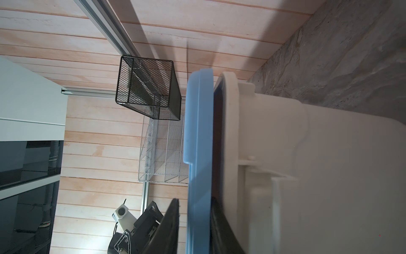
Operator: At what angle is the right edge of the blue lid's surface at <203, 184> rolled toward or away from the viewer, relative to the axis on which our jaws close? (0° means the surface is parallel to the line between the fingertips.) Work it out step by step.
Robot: Normal (right, down, forward): [0.09, -0.11, -0.99]
Line between the fingertips: [1.00, 0.00, 0.08]
Result: 1 deg away.
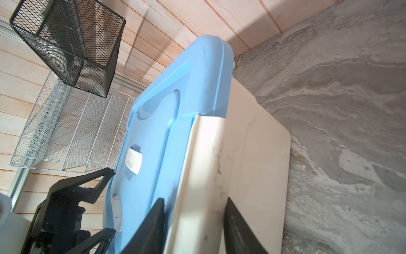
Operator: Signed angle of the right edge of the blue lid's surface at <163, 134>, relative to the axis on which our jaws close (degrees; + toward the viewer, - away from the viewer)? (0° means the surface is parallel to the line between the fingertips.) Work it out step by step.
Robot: Normal (right, down, forward): [-0.78, -0.26, -0.56]
Line between the fingertips: [1.00, 0.00, 0.08]
Result: 55
